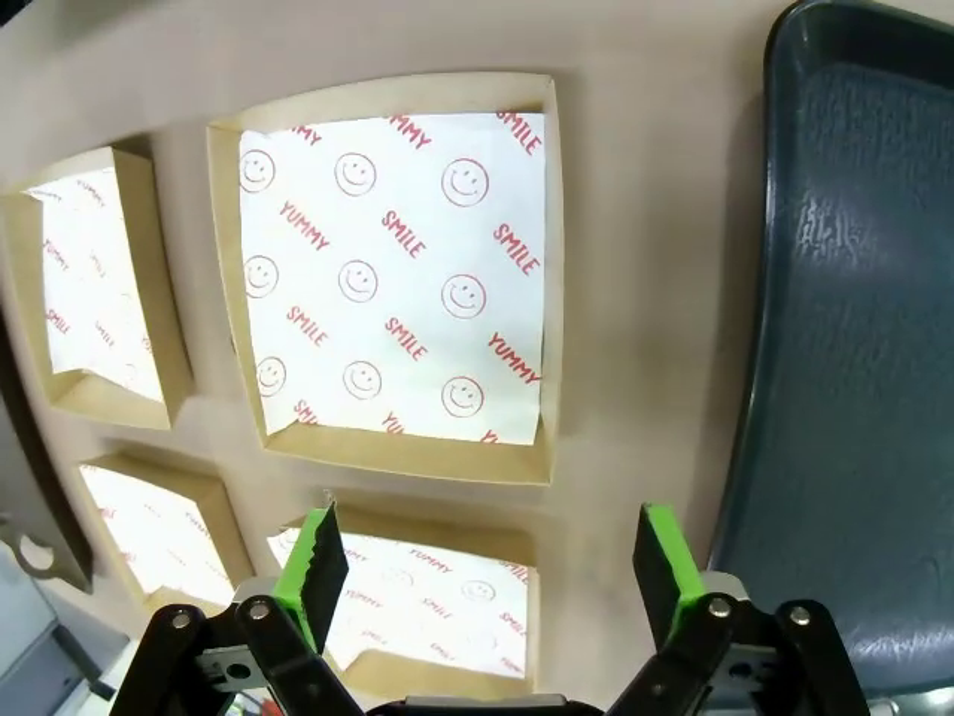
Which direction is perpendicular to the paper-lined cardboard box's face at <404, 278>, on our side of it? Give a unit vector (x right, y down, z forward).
[-0.23, 0.39, -0.89]

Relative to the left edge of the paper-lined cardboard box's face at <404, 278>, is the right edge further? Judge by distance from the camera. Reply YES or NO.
NO

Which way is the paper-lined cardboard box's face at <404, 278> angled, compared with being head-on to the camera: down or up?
Down

